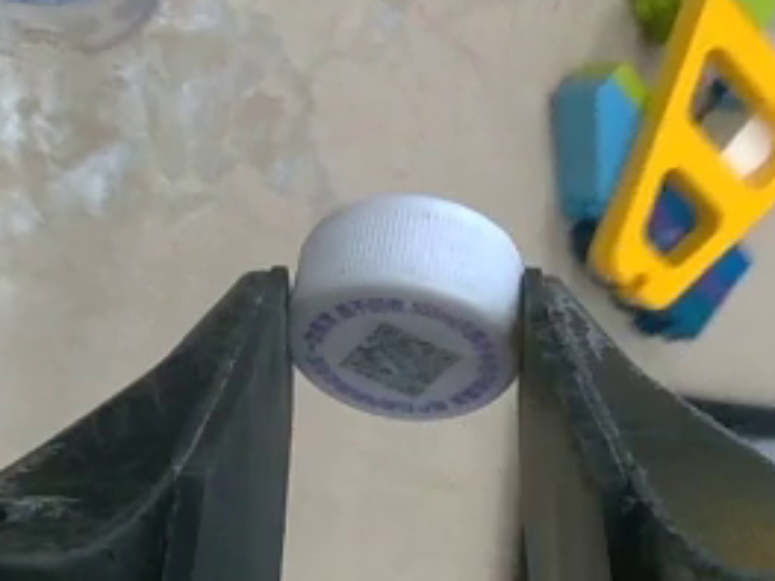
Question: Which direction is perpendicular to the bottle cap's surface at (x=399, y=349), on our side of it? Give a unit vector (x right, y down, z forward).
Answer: [-0.06, 0.80, -0.60]

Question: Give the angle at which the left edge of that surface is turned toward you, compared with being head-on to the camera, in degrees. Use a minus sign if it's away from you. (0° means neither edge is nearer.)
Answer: -5

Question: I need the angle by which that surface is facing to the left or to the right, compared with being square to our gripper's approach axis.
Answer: 2° left.

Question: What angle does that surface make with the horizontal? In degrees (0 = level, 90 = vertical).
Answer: 61°.

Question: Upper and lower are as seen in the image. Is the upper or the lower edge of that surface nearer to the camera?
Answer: Upper.

